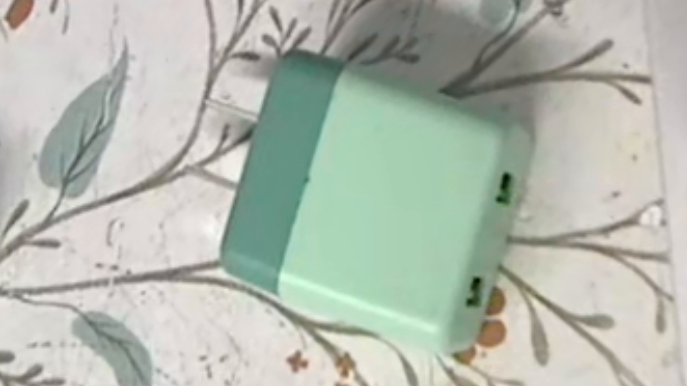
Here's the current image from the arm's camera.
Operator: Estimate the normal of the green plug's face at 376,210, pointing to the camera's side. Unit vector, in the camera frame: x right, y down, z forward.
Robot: [-0.29, -0.05, -0.95]
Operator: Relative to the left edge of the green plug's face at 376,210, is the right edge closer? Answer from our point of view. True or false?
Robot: True.
